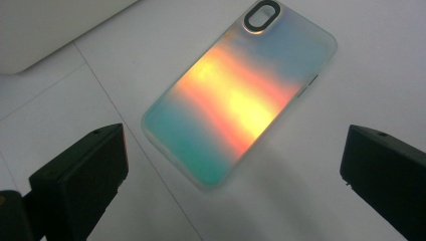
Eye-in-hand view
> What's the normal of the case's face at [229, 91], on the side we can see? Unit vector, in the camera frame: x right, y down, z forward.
(-0.06, -0.23, -0.97)
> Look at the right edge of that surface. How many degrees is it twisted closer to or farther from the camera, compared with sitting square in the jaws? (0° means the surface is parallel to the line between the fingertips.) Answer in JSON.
{"direction": "closer", "degrees": 4}
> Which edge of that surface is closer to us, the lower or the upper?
The lower edge.
